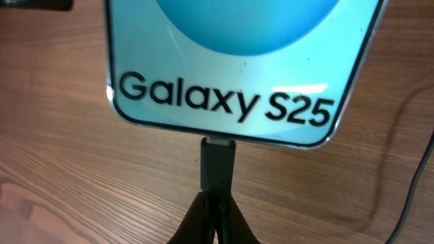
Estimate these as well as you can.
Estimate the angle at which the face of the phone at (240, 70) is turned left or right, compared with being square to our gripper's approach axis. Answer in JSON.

{"direction": "left", "degrees": 3}

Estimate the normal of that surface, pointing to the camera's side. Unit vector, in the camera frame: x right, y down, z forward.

(-0.05, 0.36, -0.93)

